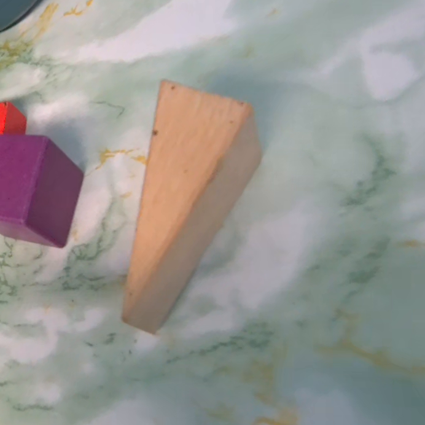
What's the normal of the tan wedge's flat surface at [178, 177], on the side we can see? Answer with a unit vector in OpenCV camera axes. [-0.12, -0.33, -0.94]
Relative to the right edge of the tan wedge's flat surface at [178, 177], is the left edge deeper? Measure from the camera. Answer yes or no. Yes.
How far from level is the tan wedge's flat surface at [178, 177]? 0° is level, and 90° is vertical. 1°.
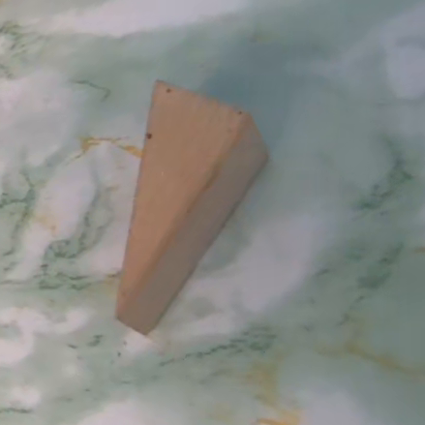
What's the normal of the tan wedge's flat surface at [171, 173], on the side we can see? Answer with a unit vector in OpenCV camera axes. [-0.14, -0.27, -0.95]
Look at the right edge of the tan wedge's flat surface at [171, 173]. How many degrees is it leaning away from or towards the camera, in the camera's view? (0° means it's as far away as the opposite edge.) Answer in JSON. {"direction": "towards", "degrees": 12}
